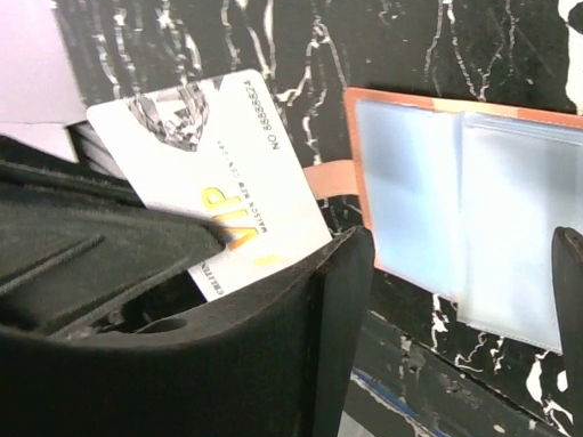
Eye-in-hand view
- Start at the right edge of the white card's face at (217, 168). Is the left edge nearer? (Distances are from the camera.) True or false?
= False
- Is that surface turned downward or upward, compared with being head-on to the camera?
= Downward
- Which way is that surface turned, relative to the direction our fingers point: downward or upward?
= Upward
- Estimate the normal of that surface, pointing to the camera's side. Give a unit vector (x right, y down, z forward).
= (-0.13, 0.53, -0.84)
